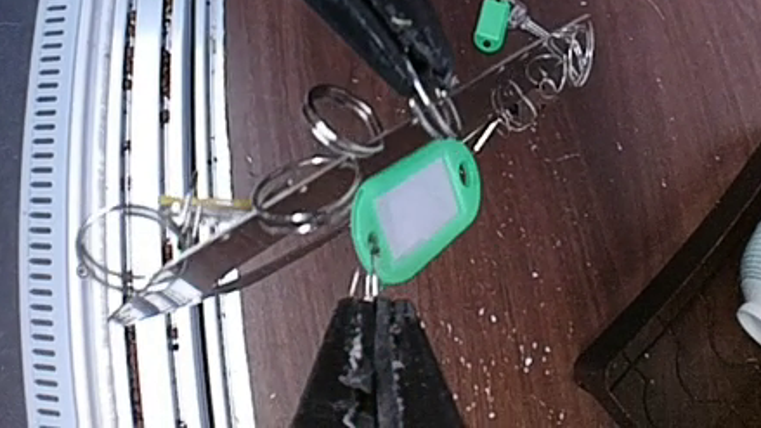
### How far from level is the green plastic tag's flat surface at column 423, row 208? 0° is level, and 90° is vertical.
31 deg

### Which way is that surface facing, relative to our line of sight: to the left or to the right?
right

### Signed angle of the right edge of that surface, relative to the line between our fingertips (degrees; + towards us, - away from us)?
-32

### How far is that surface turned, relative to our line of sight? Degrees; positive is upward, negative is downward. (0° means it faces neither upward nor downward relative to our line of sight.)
-7

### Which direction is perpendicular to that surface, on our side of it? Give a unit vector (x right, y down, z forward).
[0.54, 0.12, -0.83]

